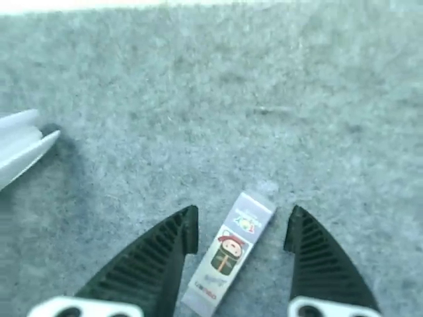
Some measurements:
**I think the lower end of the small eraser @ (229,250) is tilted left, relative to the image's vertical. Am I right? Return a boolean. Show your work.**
Ends: lower (194,311); upper (260,195)
Result: true

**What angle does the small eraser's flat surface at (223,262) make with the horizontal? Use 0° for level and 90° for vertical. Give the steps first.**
Normal (right, down, forward): [-0.31, 0.09, -0.95]
Up: [-0.32, 0.04, -0.95]
Result: 3 degrees

